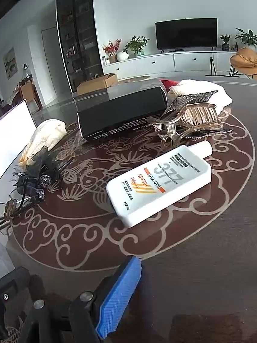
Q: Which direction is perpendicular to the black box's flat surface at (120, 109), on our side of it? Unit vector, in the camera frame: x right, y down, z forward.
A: x=-0.07, y=-0.03, z=-1.00
